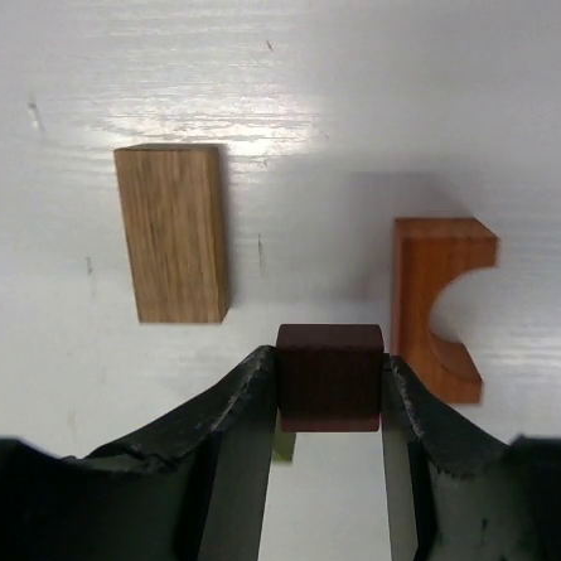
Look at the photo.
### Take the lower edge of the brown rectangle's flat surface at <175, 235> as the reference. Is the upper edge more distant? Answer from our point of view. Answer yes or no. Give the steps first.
Normal (right, down, forward): (-0.12, 0.32, -0.94)
Result: no

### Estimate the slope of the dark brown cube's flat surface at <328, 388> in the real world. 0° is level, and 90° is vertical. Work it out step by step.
Normal (right, down, forward): (-0.15, 0.30, -0.94)
Up: (-0.12, 0.32, -0.94)
Result: 2 degrees

